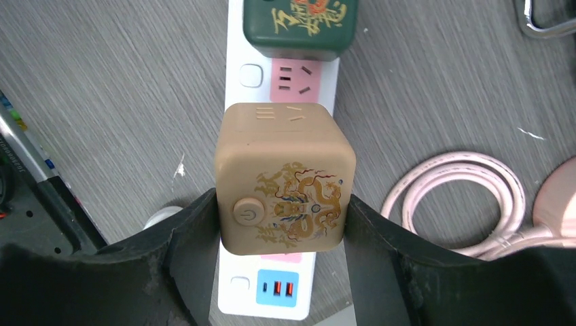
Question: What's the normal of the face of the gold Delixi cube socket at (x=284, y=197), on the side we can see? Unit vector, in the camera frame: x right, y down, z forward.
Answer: [0.06, 0.39, -0.92]

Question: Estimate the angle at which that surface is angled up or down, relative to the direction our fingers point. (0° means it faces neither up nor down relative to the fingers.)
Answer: 27° up

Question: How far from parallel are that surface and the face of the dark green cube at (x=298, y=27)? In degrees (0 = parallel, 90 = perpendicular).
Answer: 11°

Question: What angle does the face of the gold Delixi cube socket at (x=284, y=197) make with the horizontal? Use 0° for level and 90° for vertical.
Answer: 12°

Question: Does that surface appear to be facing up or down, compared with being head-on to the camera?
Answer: Down

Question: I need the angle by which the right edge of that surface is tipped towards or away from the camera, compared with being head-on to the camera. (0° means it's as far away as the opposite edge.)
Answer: 3° away from the camera

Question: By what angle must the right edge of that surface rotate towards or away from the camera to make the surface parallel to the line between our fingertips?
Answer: Turn it 4° towards the camera

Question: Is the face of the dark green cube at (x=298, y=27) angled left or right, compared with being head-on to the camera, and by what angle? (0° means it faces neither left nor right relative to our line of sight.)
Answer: 2° left

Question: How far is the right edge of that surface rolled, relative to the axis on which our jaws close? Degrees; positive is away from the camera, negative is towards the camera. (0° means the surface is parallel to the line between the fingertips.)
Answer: -4

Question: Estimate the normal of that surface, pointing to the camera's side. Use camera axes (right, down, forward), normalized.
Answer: [-0.07, 0.27, -0.96]

